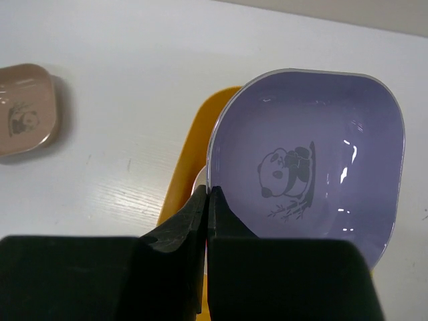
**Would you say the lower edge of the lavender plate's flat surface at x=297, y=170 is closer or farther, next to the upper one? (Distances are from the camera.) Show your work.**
Normal (right, down, forward): (0.05, 0.11, -0.99)
Result: Farther.

